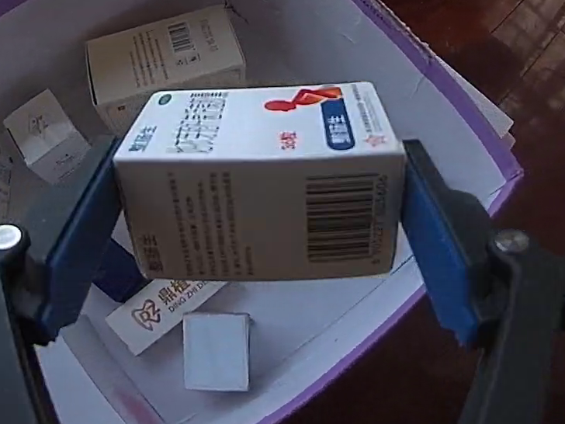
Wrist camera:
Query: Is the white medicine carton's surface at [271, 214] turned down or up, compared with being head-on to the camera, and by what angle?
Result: 37 deg down
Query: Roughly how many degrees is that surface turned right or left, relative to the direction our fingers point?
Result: 2 deg left
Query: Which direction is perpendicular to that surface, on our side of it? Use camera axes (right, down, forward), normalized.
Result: [0.01, 0.60, -0.80]
